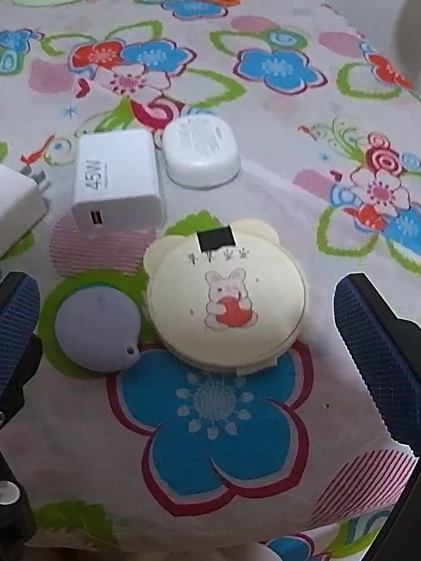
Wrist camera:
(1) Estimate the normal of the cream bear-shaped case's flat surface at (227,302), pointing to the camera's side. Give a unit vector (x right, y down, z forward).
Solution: x=0.00, y=-0.52, z=-0.86
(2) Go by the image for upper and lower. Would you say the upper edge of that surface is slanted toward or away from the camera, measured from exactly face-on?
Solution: away
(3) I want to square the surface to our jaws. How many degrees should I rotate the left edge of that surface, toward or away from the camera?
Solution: turn it 3 degrees toward the camera
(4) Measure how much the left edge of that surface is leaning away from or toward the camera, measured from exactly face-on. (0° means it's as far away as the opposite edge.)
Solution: 2 degrees toward
